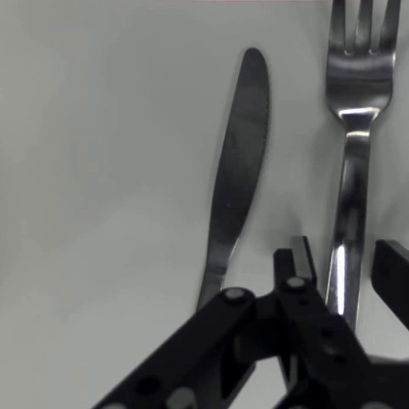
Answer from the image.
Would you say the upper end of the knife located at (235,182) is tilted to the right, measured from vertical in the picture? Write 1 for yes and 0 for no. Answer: 1
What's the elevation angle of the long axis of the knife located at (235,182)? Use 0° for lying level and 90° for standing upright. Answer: 0°
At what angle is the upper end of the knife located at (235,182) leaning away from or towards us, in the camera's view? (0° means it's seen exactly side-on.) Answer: 11° towards us
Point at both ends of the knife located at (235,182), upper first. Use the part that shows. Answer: (263,50) and (207,310)
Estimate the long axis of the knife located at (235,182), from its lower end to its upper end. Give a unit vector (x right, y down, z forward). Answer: [0.19, -0.95, -0.24]
